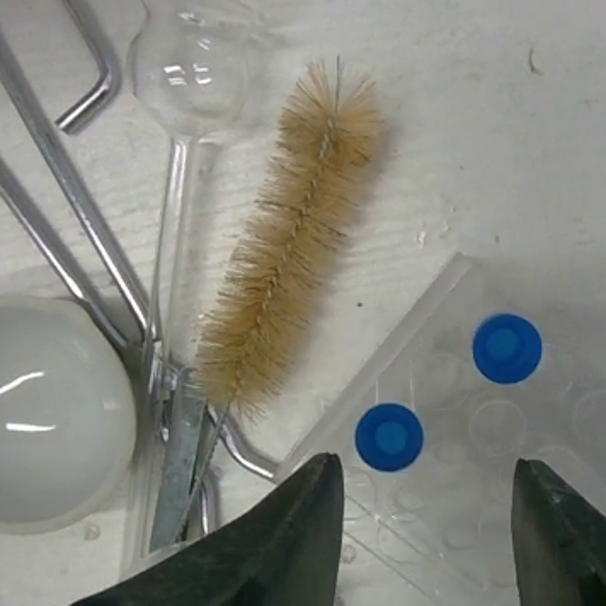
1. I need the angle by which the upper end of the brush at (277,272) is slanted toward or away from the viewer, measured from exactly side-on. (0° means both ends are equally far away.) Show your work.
Ends: upper (355,69); lower (203,470)
Axis, lower to upper (right, down, forward): (0.36, -0.93, 0.04)
Result: Away from the viewer by 4 degrees.
